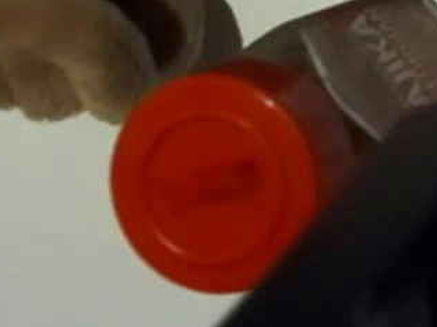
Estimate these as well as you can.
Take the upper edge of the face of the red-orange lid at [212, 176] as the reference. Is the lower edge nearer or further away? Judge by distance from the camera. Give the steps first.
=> Normal (right, down, forward): [-0.44, 0.25, -0.86]
Result: further away
